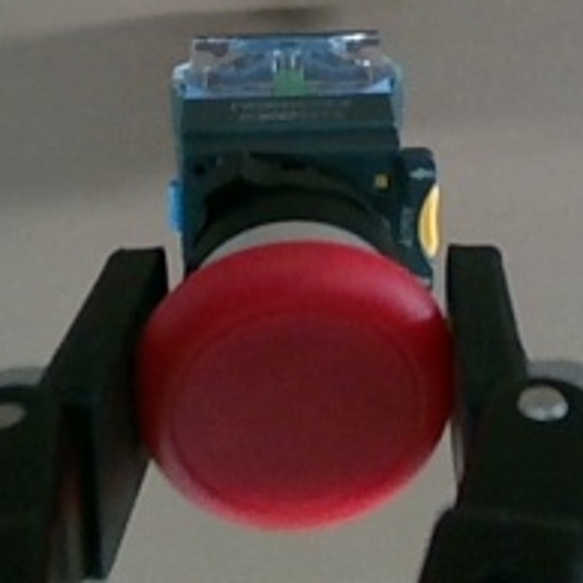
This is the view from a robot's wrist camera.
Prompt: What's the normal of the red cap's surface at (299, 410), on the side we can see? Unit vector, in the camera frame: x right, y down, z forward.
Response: (0.04, 0.53, -0.85)

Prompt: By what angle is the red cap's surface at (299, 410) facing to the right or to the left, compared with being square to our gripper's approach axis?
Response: To the right by 6 deg

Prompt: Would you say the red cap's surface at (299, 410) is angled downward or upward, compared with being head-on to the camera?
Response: Downward

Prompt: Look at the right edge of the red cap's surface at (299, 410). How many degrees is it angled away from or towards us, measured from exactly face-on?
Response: Away from us by 4 deg

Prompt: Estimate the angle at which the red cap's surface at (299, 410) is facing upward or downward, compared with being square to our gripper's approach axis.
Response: Downward by 7 deg

